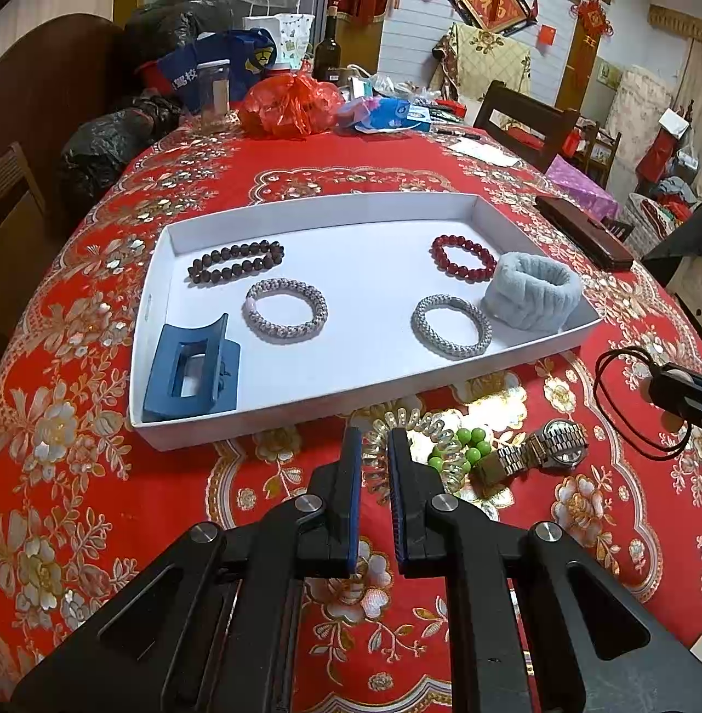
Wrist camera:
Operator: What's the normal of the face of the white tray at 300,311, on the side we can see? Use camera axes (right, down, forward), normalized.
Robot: x=0.05, y=-0.62, z=-0.79
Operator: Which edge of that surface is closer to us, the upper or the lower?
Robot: lower
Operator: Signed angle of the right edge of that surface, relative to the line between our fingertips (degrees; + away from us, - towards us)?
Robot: 5
